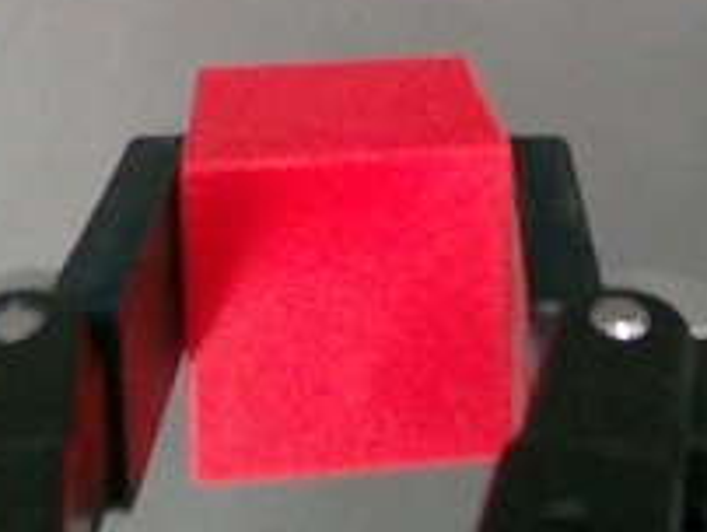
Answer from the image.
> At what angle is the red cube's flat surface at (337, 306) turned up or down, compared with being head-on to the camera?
Down by 21 degrees.
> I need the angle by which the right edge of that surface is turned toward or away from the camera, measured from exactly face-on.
Away by 4 degrees.
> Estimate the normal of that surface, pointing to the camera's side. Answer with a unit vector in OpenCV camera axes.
x=0.07, y=0.34, z=-0.94
